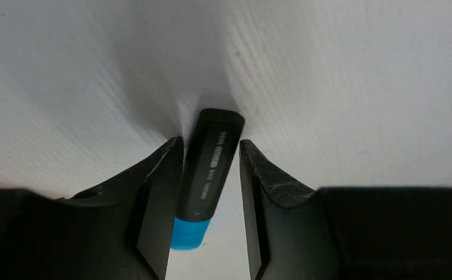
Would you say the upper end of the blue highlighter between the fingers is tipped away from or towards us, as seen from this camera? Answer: Towards us.
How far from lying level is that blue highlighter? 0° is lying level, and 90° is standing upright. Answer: 10 degrees.
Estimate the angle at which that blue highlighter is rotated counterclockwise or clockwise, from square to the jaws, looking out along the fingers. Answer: Clockwise by 15 degrees.
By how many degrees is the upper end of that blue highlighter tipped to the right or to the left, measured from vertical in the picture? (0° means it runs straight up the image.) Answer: To the right by 14 degrees.
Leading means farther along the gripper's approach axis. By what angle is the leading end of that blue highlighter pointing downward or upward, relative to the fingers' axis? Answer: Upward by 62 degrees.
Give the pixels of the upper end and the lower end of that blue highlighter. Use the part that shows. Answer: [222, 108] and [185, 252]
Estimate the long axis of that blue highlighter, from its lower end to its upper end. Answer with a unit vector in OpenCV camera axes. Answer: [0.24, -0.86, -0.46]
